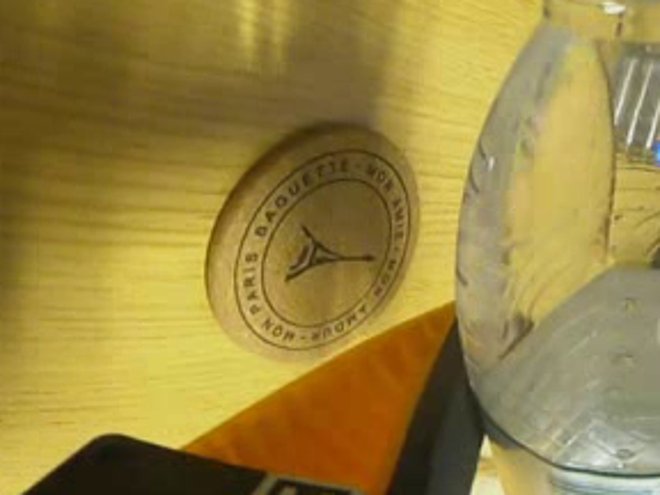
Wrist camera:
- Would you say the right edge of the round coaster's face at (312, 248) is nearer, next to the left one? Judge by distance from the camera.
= No.
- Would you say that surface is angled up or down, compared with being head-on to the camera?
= Down.
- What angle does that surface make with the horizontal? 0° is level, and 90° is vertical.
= 4°.
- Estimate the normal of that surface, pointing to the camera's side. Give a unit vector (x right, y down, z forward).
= x=0.68, y=0.31, z=-0.67
